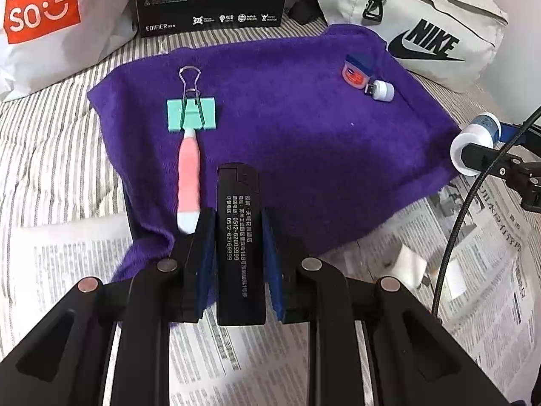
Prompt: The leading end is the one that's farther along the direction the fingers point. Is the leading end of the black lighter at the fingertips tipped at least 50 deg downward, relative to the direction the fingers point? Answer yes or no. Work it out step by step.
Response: Ends: upper column 237, row 162; lower column 244, row 326
Axis, lower to upper (right, down, forward): (-0.10, -0.90, 0.42)
Fingers: (-0.13, -0.46, 0.88)
Result: No

